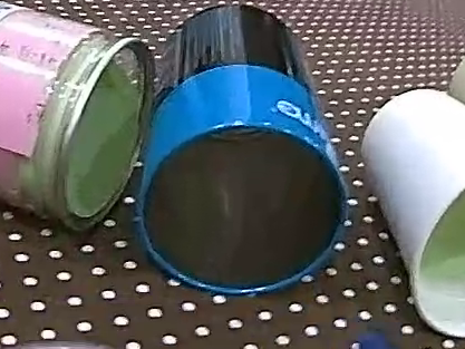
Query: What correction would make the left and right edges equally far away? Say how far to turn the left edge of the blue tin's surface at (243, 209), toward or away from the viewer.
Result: Turn it away from the viewer by 4°
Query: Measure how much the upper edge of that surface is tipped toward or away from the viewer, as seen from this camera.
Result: Toward by 36°
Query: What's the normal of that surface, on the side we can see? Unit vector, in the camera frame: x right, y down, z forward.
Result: x=0.04, y=0.55, z=-0.84
